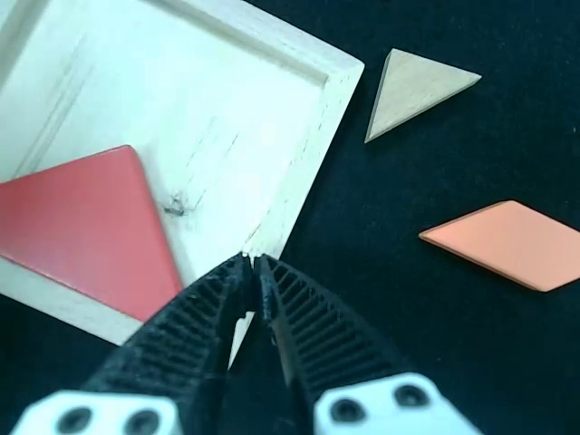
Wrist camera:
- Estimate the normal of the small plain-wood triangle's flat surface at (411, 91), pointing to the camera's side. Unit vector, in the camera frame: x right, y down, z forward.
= (0.02, -0.02, -1.00)
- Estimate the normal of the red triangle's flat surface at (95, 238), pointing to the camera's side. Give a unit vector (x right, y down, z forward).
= (0.09, -0.03, -1.00)
